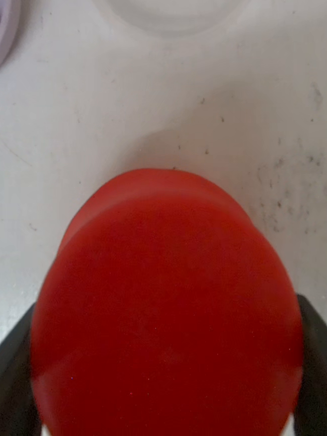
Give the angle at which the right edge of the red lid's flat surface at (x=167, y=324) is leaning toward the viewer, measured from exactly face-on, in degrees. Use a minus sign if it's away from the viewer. -5
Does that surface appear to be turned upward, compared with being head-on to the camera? No.
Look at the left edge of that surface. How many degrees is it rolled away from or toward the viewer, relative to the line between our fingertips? 3° toward the viewer.
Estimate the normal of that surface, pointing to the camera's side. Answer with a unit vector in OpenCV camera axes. [0.07, 0.08, -0.99]
